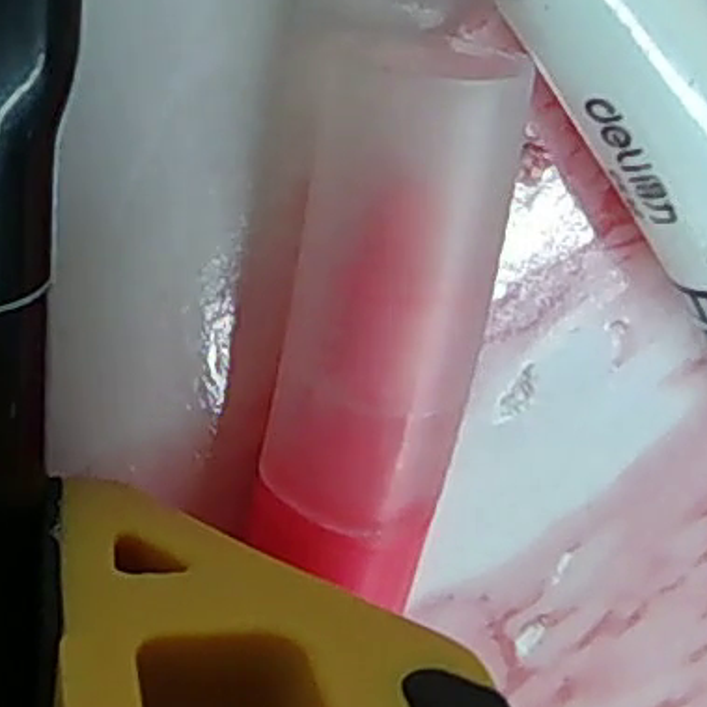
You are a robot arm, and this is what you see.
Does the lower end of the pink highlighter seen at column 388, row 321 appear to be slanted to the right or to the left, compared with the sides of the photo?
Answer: left
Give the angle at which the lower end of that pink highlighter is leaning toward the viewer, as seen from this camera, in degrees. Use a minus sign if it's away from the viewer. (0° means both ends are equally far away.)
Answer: -19
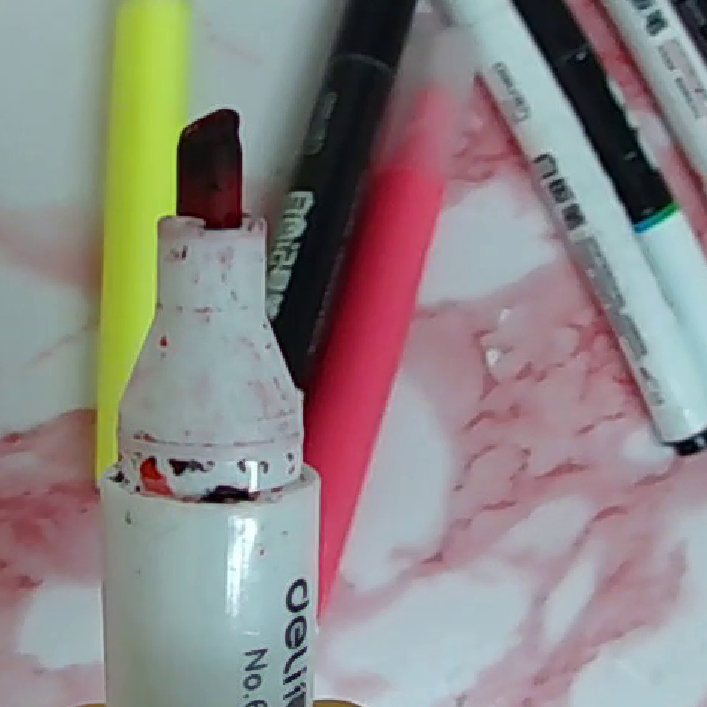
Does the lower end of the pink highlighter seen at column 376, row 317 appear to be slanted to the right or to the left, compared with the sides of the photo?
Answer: left
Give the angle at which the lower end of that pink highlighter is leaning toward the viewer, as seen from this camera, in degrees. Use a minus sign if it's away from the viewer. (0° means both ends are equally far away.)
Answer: 17
